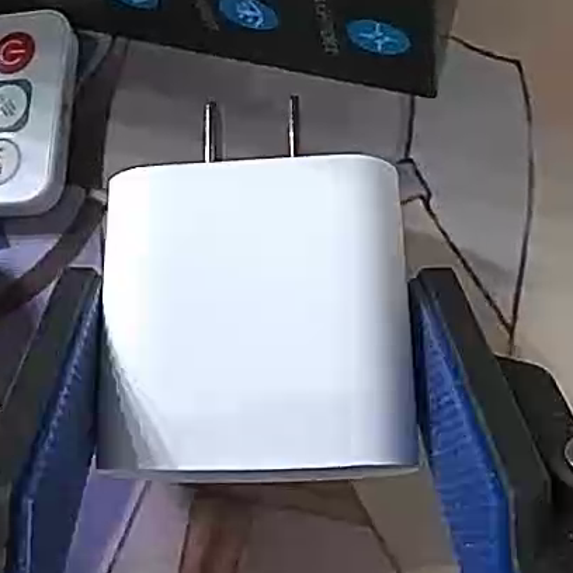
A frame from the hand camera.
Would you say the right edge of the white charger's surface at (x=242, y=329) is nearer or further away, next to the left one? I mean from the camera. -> nearer
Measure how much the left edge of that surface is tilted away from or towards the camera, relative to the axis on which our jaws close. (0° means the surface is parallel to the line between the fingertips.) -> away by 8 degrees
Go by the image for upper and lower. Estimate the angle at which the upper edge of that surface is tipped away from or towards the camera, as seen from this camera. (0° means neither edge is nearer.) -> away by 15 degrees
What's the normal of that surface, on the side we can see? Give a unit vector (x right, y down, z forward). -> (-0.10, -0.31, -0.95)
